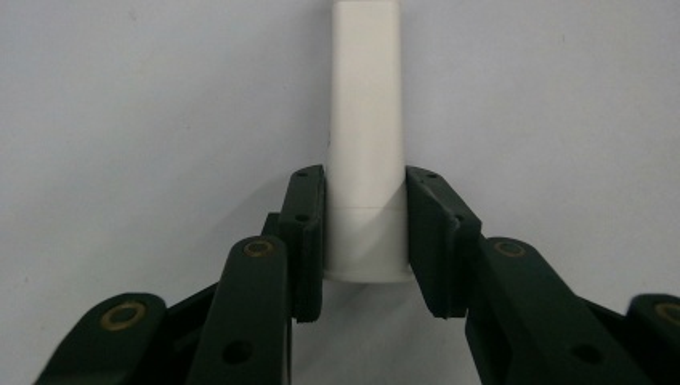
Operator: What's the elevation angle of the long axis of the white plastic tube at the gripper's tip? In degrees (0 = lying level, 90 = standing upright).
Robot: 3 degrees.
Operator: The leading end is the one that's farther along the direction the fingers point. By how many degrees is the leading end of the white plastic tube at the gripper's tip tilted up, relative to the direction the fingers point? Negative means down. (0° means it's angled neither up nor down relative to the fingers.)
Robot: 71
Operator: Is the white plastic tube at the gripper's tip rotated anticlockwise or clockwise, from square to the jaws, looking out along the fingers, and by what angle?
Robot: Clockwise by 2 degrees.
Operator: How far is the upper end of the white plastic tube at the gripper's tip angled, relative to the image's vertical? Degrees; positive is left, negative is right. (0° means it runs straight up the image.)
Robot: -1
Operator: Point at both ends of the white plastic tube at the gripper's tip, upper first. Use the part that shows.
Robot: x=370, y=0 and x=363, y=282
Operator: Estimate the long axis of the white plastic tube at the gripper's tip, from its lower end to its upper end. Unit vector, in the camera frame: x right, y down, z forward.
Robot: [0.03, -1.00, 0.03]
